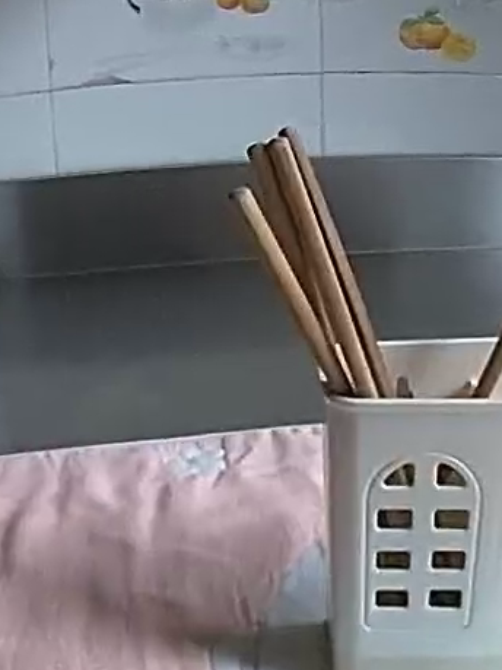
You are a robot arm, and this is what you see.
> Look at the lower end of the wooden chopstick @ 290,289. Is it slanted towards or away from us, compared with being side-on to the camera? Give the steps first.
Ends: lower 340,390; upper 240,188
Axis, upper to lower (right, down, forward): x=0.40, y=0.72, z=0.57
Result: away
